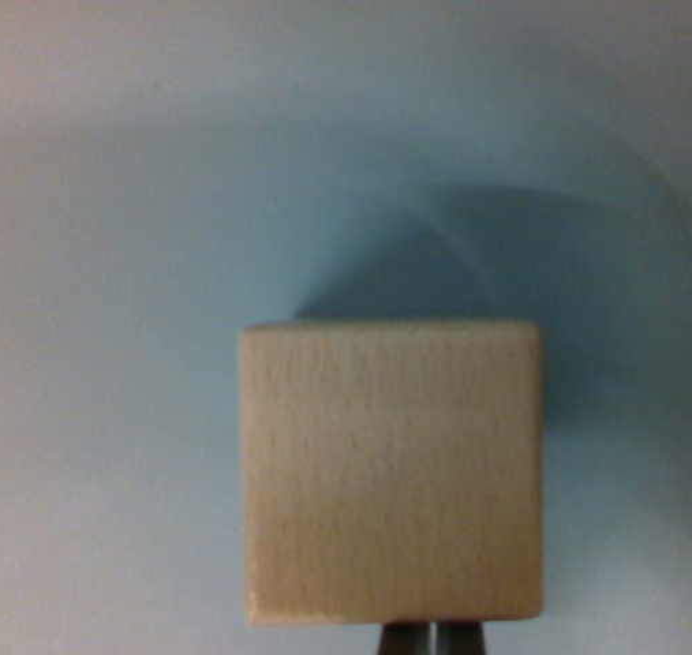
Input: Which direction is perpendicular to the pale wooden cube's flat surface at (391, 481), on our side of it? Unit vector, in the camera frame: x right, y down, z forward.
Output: x=-0.13, y=-0.01, z=-0.99
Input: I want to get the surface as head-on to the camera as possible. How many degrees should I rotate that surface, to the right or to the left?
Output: Turn it right by 4°.
